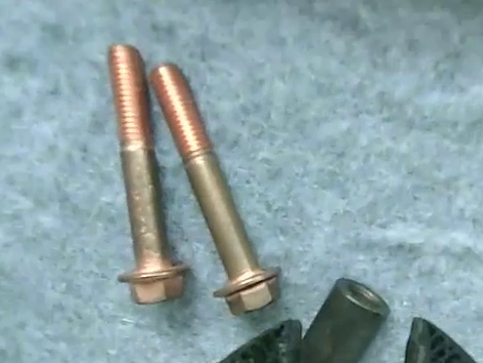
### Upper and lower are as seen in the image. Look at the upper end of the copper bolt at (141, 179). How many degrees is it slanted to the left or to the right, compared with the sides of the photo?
left by 7°

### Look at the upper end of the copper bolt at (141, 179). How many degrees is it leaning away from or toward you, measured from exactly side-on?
away by 8°

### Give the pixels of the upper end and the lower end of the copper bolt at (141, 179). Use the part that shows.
(123, 45) and (157, 302)

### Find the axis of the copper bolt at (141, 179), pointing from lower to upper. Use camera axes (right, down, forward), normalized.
(-0.10, -0.99, 0.11)

